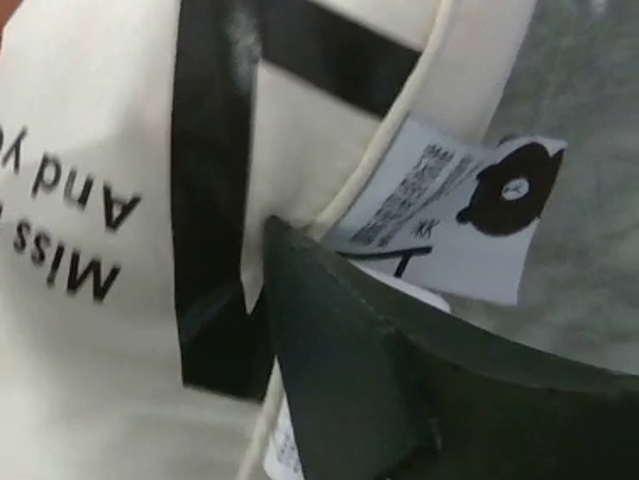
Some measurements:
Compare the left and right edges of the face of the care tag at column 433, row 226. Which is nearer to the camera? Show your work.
Normal (right, down, forward): [0.33, 0.59, -0.74]
Result: the left edge
